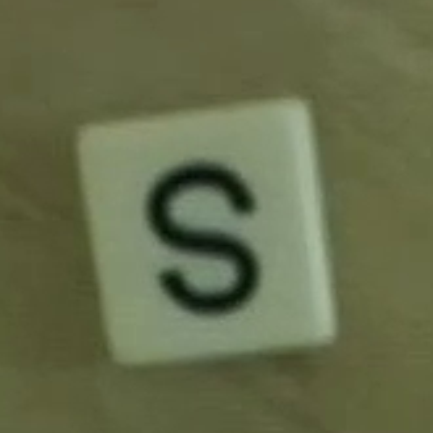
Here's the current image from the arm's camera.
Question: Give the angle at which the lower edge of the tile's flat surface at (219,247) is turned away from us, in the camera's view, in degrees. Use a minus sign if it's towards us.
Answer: 3

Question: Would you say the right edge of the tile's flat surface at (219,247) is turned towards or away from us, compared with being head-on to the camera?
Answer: Towards.

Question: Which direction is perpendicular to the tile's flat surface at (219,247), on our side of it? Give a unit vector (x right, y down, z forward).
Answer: [-0.22, 0.04, -0.97]

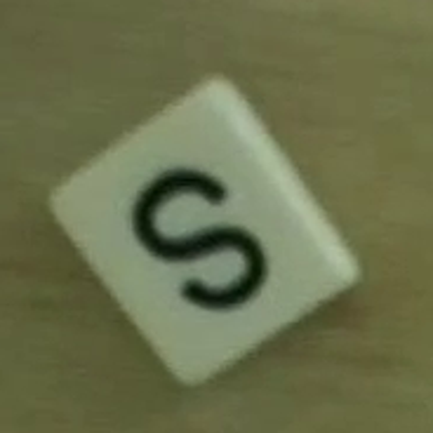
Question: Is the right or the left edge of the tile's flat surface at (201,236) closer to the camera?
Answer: Right.

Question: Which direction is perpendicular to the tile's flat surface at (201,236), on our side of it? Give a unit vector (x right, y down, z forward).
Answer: [-0.32, 0.09, -0.94]

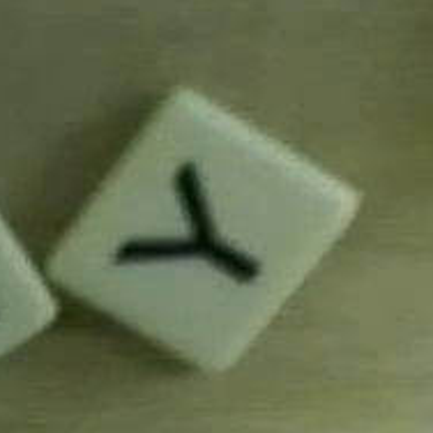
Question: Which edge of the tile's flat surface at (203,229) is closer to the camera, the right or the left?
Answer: Left.

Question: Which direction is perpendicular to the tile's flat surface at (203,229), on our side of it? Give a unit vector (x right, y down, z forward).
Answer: [0.23, 0.25, -0.94]

